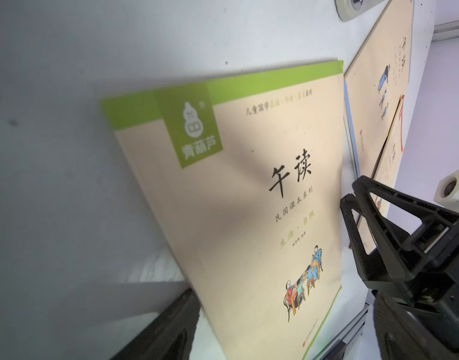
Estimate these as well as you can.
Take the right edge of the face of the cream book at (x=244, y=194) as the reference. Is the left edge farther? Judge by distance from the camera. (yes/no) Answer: No
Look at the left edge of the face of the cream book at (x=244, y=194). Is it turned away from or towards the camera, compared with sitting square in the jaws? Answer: Towards
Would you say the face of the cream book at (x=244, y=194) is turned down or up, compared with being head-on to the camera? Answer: Down
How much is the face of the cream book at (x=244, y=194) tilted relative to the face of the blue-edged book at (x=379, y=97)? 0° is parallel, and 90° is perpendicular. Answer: 2°
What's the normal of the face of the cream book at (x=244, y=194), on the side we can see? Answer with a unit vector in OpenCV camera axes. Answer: x=0.59, y=0.20, z=-0.78
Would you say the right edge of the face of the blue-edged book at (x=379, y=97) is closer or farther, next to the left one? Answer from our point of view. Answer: Farther
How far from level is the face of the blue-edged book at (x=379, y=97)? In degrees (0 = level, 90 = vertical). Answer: 2°
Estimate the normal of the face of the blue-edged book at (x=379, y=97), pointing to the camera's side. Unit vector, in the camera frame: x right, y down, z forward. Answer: x=0.62, y=0.20, z=-0.76
